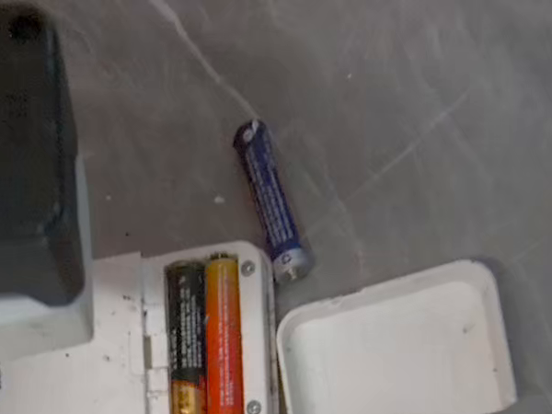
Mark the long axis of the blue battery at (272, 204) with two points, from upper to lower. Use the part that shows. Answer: (245, 123) and (296, 279)
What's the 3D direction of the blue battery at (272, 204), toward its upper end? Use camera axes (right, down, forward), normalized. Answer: x=-0.35, y=-0.83, z=0.44
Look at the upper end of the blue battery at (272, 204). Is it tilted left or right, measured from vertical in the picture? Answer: left
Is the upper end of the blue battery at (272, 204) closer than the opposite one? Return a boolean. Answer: false
